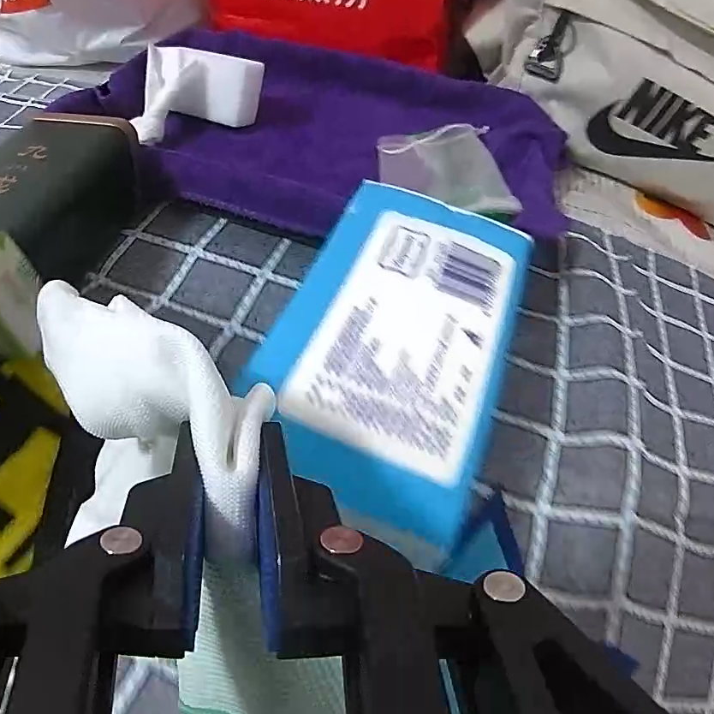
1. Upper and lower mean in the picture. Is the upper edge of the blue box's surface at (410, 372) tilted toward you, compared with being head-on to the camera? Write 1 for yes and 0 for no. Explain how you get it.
Normal (right, down, forward): x=0.13, y=-0.56, z=-0.82
Result: 0
